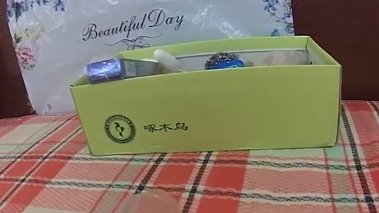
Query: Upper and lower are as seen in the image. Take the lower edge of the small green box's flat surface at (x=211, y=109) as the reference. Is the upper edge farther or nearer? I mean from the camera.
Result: nearer
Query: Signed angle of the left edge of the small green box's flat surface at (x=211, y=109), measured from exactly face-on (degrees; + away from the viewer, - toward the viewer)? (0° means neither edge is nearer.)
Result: 6
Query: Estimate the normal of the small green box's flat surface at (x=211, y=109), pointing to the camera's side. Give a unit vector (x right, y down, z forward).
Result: (-0.15, 0.39, -0.91)
